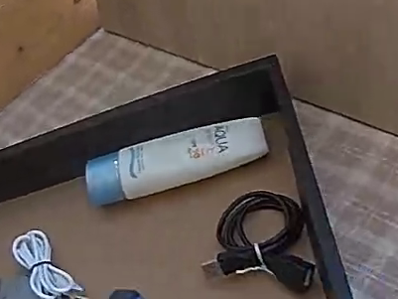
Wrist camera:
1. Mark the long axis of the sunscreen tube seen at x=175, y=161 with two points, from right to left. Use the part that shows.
x=266, y=134 and x=84, y=189
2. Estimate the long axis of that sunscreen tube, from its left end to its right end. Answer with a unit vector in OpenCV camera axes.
x=0.95, y=-0.29, z=-0.10
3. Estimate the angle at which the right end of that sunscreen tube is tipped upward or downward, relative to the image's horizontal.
17° up
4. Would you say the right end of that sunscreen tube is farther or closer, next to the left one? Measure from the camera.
closer
